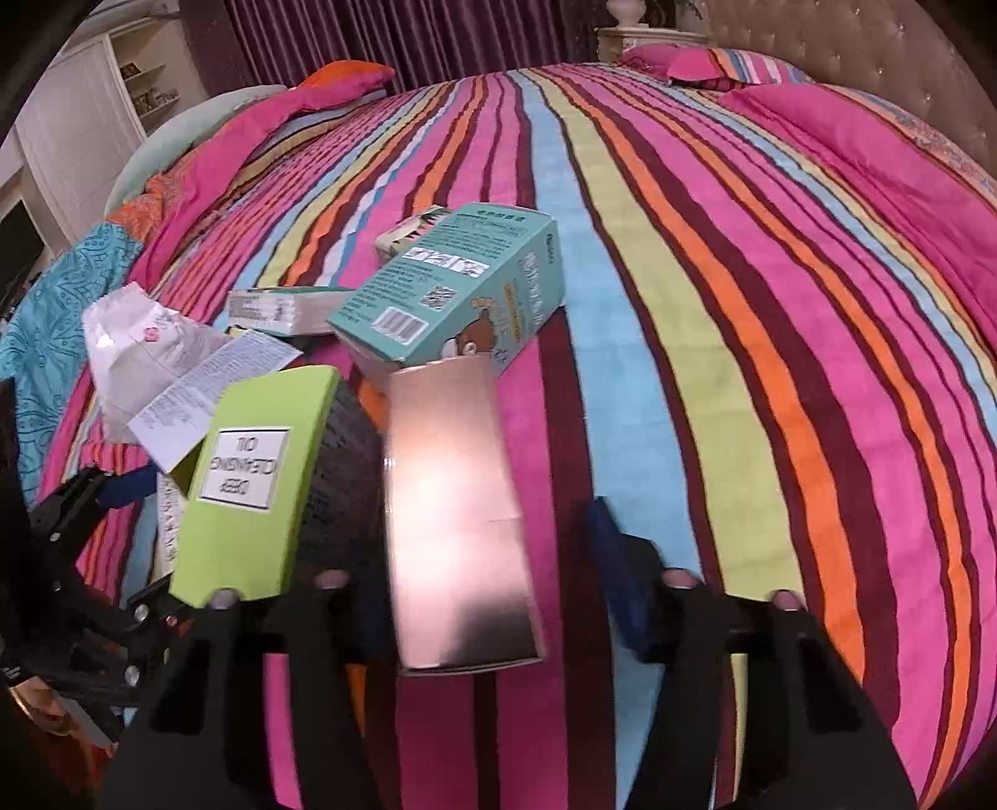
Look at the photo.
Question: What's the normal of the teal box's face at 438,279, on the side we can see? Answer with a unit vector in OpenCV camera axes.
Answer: [-0.19, -0.53, -0.82]

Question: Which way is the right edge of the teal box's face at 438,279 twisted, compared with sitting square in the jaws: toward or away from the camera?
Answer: toward

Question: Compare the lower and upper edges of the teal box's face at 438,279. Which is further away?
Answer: upper

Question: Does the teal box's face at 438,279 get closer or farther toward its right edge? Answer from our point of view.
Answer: closer

